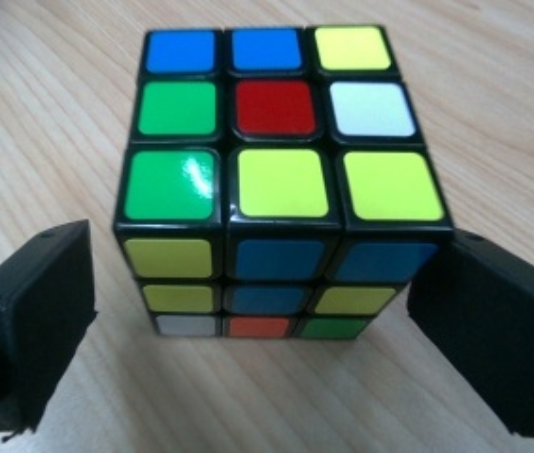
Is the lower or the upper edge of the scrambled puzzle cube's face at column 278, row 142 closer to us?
the lower edge
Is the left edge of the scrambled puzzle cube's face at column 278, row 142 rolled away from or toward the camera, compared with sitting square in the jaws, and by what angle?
2° away from the camera
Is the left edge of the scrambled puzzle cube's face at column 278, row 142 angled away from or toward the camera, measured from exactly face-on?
toward the camera
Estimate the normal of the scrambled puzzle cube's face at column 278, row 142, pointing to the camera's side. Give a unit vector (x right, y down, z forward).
(0.10, -0.51, -0.86)
